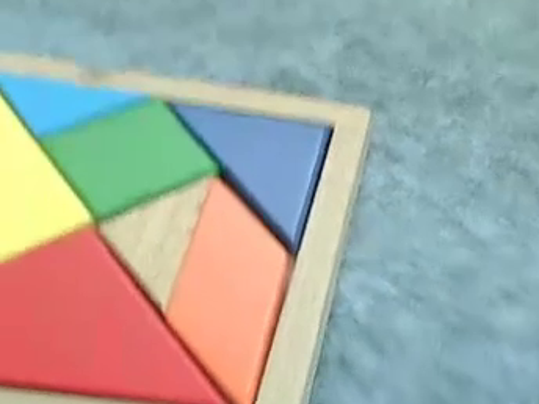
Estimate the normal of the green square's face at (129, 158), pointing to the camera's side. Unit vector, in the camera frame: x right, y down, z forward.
(-0.11, -0.67, -0.73)

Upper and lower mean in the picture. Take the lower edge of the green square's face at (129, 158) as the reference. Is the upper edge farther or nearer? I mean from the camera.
farther

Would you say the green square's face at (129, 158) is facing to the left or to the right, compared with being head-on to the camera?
left

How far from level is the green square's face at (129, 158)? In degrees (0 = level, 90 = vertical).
1 degree

